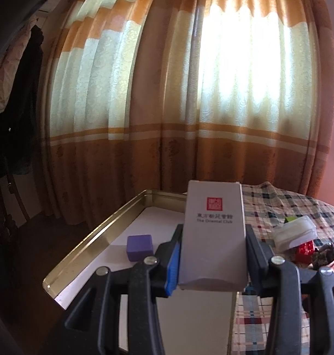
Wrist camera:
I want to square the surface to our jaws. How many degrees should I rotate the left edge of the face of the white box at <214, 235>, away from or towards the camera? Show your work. Normal (right, down, forward): x=-0.15, y=-0.66, z=-0.74
Line between the fingertips: x=0.96, y=0.00, z=-0.26
Result: turn it 3° away from the camera
